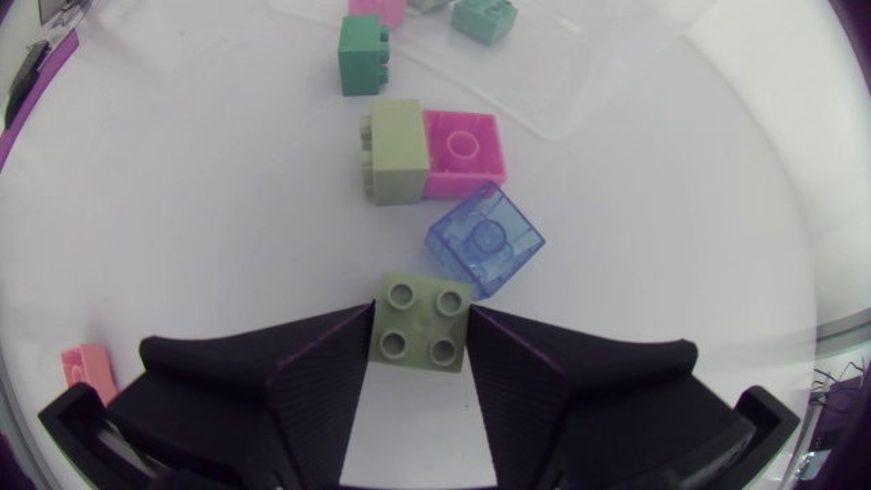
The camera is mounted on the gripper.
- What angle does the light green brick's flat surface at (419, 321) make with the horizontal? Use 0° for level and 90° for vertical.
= 9°
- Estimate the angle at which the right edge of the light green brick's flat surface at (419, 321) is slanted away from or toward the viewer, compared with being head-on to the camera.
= Away from the viewer by 1°
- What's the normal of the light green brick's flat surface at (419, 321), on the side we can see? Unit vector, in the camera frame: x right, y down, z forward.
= (0.06, -0.13, -0.99)
